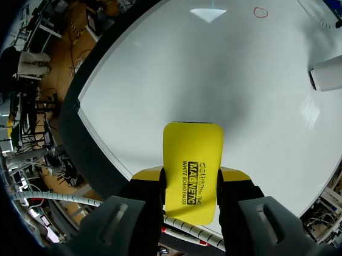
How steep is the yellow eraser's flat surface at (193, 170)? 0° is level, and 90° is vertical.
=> 7°
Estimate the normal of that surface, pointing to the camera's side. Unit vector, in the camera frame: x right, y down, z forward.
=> [-0.16, 0.04, -0.99]
